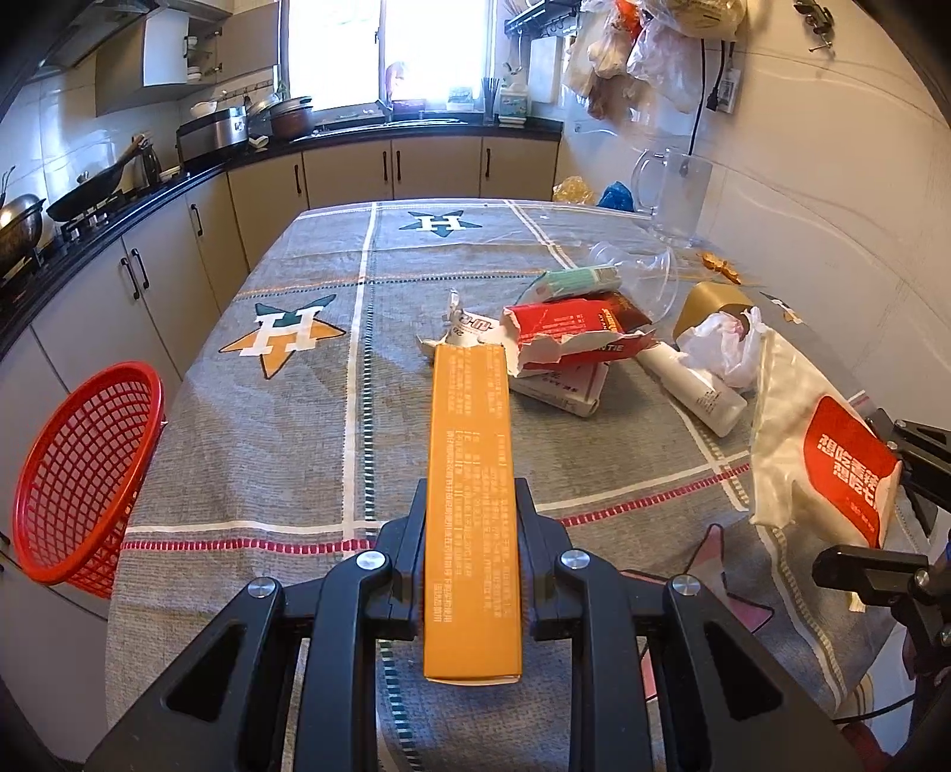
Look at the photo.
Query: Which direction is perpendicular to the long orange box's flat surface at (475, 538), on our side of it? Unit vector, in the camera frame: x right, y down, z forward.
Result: x=0.09, y=-0.56, z=-0.82
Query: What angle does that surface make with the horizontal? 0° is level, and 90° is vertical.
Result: 12°
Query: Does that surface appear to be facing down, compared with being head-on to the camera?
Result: Nope
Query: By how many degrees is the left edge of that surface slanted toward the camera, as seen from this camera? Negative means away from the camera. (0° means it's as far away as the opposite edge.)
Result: 5
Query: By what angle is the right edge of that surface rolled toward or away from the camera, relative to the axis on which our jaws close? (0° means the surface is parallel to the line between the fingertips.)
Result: Away by 4°
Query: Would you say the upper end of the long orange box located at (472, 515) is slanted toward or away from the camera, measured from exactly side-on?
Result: Away
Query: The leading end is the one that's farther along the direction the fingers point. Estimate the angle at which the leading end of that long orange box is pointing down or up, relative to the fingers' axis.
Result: Up by 41°
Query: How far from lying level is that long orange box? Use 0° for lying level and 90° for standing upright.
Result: 12°
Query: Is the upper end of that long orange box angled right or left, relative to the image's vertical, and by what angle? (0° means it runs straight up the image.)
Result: Left by 1°
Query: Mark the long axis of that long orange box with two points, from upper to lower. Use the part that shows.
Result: (470, 343) and (474, 685)
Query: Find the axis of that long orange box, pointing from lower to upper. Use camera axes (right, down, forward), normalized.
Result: x=-0.01, y=-0.82, z=0.57
